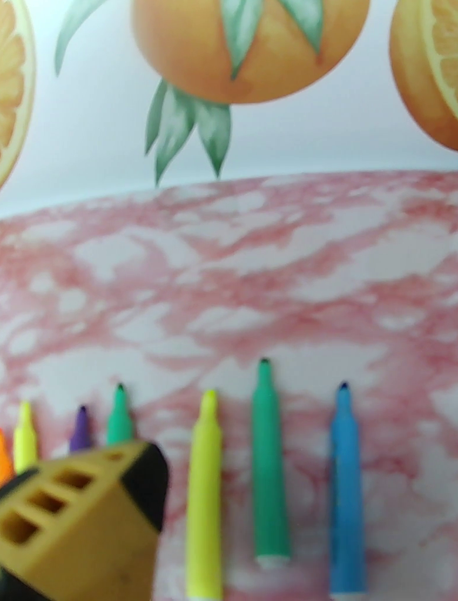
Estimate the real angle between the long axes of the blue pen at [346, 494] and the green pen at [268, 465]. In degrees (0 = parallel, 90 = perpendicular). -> 7 degrees
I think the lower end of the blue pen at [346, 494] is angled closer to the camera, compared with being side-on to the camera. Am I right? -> yes
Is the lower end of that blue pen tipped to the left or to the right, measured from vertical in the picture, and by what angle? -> 1 degree to the right
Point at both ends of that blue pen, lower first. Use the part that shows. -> [348, 599] and [343, 383]
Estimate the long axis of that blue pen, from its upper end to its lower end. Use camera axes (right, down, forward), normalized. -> [-0.20, 0.67, -0.72]
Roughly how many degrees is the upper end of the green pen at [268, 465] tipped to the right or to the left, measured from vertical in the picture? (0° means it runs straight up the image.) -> 3 degrees to the left
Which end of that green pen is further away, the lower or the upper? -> the upper end
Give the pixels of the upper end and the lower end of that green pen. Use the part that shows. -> [264, 358] and [275, 567]
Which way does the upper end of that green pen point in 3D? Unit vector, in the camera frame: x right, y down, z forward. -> [0.08, -0.66, 0.75]
